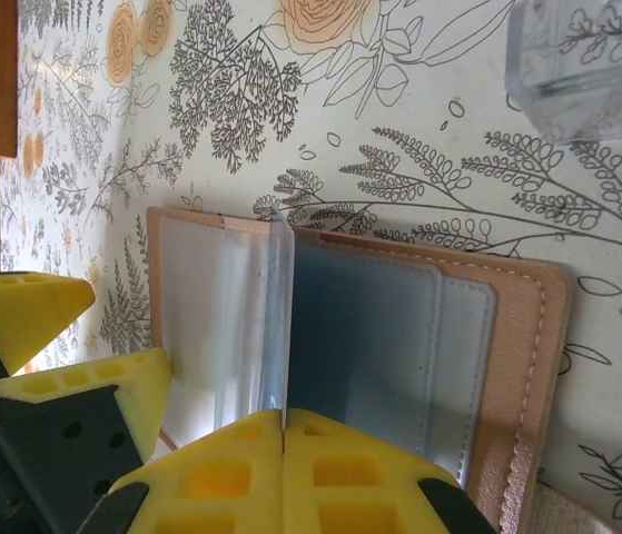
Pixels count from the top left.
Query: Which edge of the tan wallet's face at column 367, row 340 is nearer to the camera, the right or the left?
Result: right
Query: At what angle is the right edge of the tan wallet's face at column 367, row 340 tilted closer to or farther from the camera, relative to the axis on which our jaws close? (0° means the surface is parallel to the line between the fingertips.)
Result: 48° closer
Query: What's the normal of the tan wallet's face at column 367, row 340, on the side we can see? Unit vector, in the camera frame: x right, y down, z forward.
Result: [-0.69, 0.06, -0.72]
